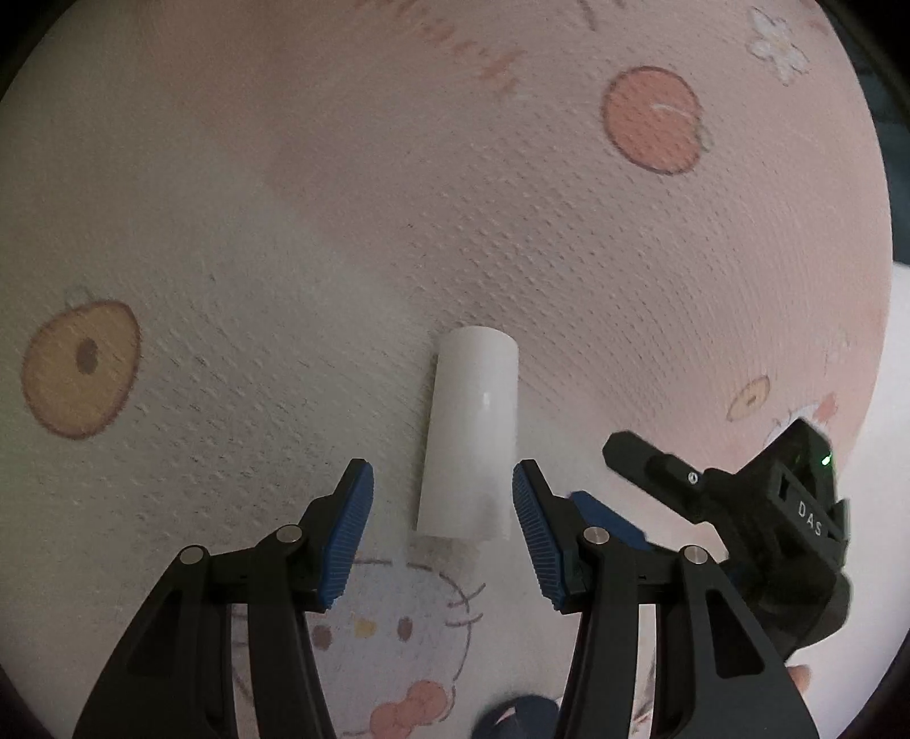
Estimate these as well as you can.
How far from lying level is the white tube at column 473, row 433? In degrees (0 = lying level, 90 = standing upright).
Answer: 1°
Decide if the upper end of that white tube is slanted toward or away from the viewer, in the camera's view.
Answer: Away
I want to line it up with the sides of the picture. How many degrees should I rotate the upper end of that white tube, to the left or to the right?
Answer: Turn it 4° left
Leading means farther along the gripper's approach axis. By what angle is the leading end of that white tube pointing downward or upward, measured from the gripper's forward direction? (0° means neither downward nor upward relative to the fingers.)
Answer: 50° up
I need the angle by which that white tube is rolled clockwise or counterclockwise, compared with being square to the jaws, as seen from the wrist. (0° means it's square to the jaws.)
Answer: 7° CW
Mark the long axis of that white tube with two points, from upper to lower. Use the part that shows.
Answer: column 479, row 326 and column 464, row 539
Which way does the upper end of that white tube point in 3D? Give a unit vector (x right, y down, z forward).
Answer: (0.08, -0.89, 0.45)
